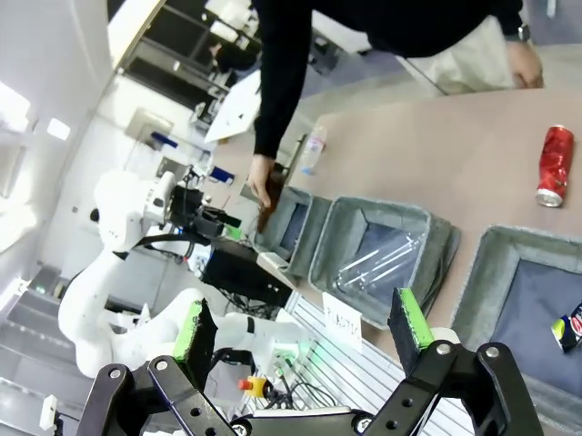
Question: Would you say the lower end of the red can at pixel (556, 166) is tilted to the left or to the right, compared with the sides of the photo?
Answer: to the left

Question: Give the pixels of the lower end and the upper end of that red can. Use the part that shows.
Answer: (548, 207) and (561, 125)

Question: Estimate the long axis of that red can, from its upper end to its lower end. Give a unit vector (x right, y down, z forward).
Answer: (-0.38, 0.93, -0.03)

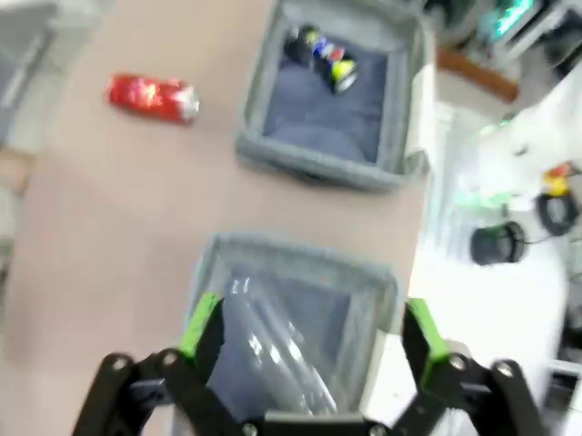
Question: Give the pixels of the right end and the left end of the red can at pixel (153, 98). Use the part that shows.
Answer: (198, 110) and (108, 88)

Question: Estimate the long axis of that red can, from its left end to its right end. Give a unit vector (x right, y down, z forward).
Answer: (0.95, 0.29, 0.13)

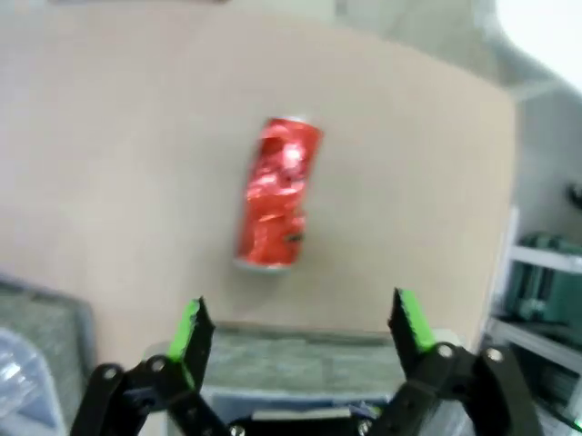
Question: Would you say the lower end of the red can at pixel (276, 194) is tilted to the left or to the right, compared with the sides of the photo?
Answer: to the left

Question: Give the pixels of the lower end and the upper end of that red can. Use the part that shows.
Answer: (262, 272) and (291, 115)

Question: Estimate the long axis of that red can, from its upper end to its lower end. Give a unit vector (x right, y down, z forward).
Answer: (-0.19, 0.98, 0.05)

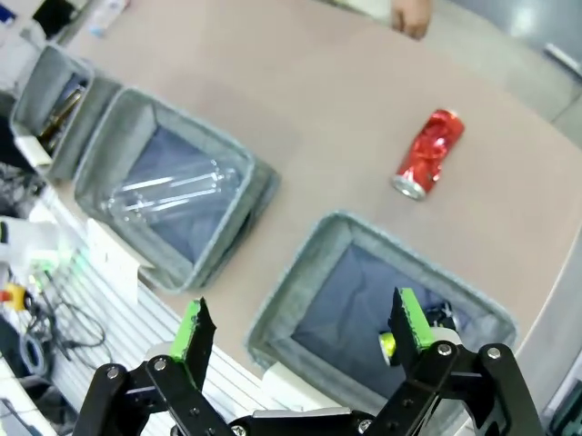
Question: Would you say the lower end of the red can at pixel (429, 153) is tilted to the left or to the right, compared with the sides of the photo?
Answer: to the left

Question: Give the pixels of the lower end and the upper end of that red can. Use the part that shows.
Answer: (404, 194) and (453, 112)

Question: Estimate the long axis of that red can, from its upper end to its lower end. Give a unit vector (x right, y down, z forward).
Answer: (-0.55, 0.83, 0.05)

